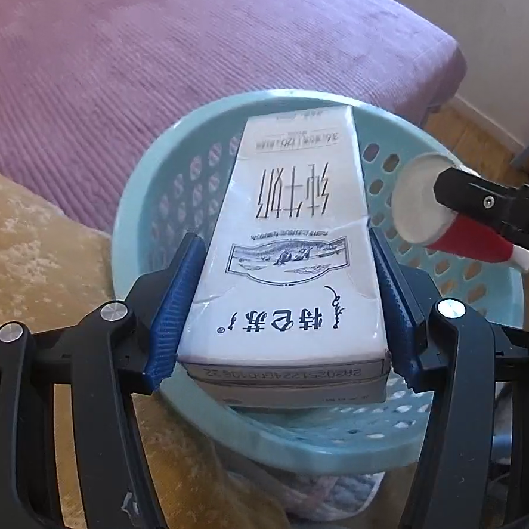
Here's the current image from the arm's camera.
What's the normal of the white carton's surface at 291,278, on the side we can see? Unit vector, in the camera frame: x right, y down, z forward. x=-0.19, y=-0.65, z=-0.73
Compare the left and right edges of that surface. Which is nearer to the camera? Right
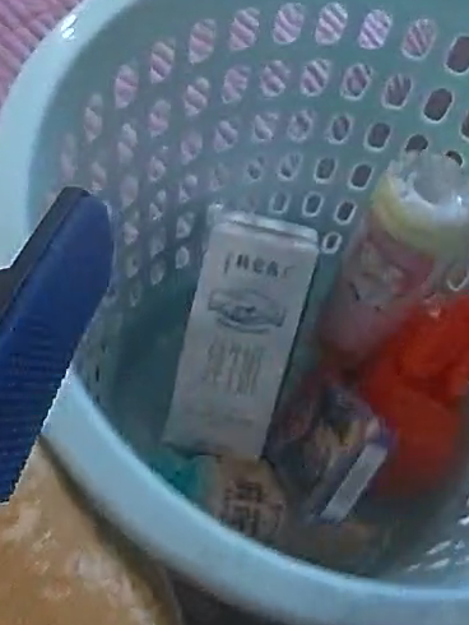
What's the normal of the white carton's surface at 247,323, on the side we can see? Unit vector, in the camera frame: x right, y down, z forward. x=0.01, y=0.41, z=-0.91
